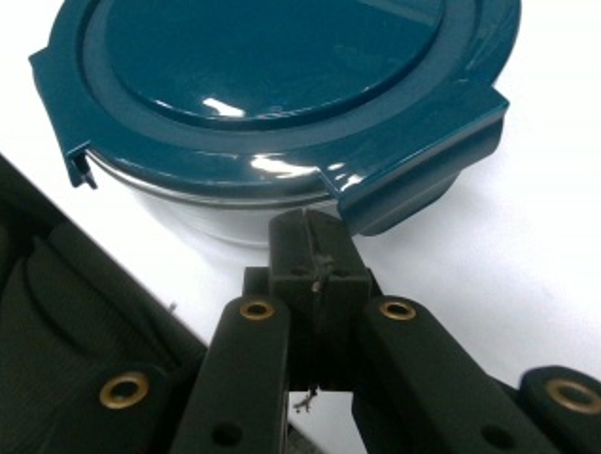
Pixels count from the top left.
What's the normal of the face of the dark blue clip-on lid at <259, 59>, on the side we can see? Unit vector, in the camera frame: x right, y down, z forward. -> (-0.06, -0.36, -0.93)
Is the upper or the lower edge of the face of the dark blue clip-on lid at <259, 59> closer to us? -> Lower.
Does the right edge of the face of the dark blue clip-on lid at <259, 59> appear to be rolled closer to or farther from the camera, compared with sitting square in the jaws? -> Closer.
